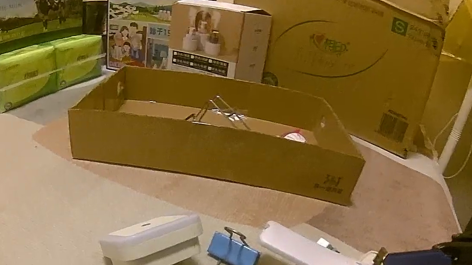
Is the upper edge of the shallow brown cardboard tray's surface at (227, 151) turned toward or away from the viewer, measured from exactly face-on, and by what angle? 29 degrees toward
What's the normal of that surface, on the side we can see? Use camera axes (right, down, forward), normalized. x=0.00, y=0.43, z=-0.90
